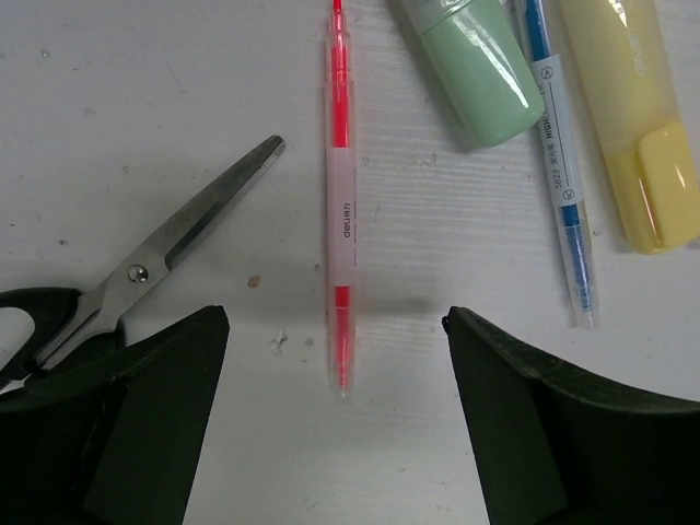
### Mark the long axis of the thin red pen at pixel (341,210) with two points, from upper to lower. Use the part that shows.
(338,0) and (344,397)

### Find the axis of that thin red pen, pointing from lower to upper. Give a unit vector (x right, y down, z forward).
x=-0.01, y=-0.95, z=-0.32

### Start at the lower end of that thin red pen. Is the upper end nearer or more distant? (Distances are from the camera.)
Nearer.

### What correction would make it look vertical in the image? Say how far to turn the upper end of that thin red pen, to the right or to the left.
Turn it 1 deg right.

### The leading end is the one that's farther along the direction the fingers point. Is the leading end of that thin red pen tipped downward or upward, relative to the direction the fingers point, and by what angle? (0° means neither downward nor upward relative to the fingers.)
58 deg up.

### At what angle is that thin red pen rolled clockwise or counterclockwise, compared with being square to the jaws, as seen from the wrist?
0 deg.

